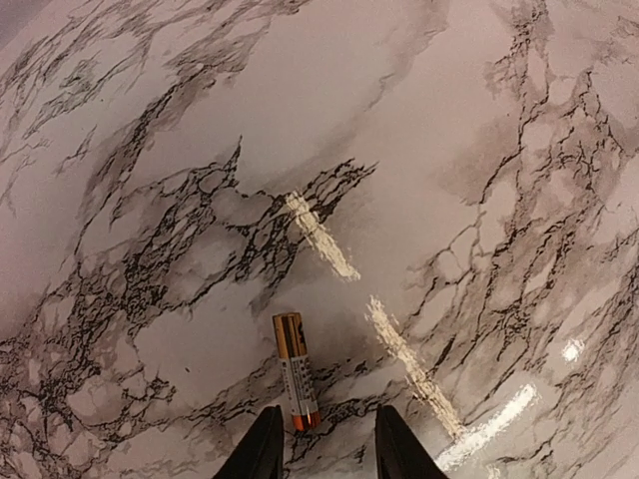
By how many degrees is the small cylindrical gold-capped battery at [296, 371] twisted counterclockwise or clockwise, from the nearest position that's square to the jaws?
Counterclockwise by 10 deg
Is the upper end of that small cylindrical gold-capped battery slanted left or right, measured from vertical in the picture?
Left
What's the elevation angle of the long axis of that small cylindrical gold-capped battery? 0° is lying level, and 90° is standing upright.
5 deg
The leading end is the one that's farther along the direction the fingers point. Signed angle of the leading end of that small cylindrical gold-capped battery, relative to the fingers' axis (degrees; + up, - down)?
61
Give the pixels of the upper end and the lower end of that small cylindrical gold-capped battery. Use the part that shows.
[285, 313] and [308, 429]
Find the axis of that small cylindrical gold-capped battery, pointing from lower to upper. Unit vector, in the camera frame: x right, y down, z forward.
x=-0.17, y=-0.98, z=0.11
